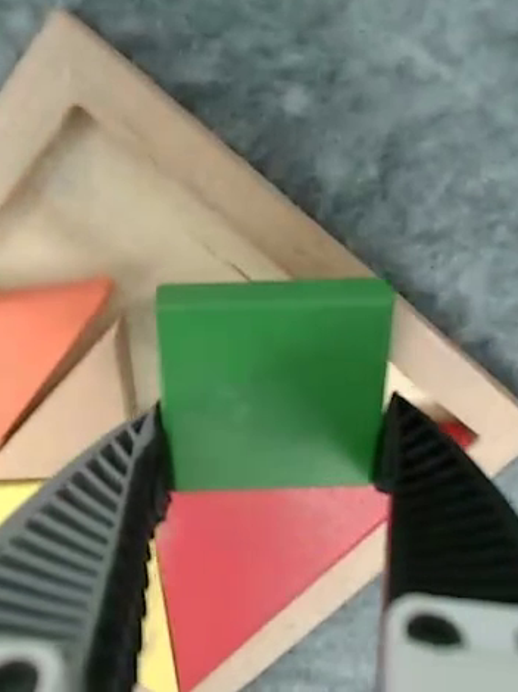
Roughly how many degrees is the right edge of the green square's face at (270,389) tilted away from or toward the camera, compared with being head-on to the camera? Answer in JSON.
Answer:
{"direction": "away", "degrees": 4}
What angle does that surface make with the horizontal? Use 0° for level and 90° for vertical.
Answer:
3°
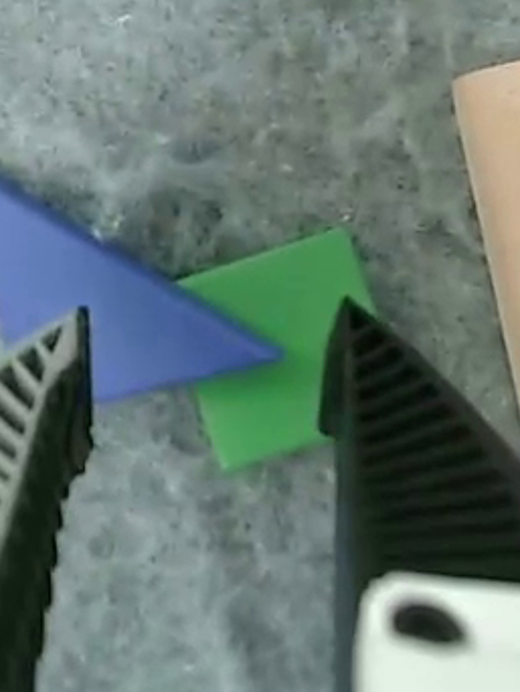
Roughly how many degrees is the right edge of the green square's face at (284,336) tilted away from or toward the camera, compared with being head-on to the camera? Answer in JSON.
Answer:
{"direction": "away", "degrees": 2}
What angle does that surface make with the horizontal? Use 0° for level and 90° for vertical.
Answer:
4°
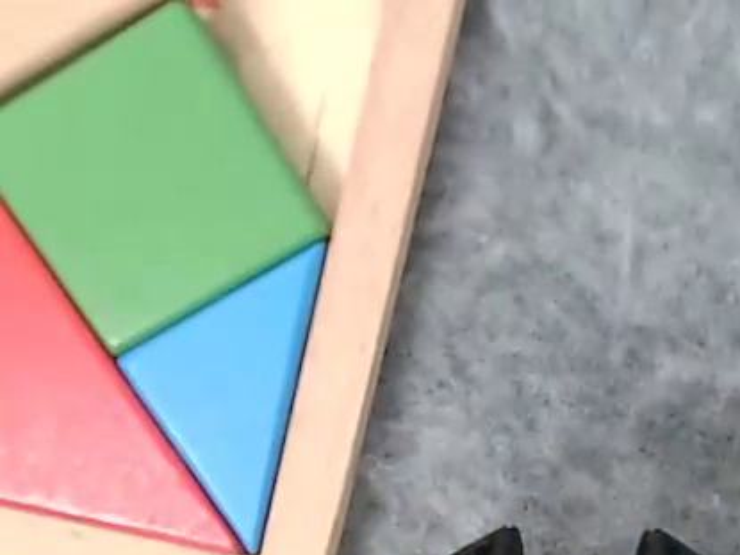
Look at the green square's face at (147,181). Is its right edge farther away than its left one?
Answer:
No
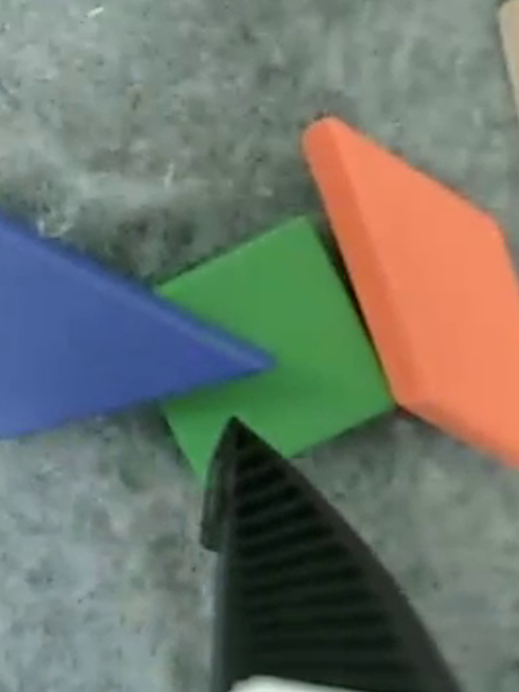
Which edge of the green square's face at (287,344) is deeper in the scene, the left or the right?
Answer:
Right
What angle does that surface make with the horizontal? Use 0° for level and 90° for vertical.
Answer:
4°
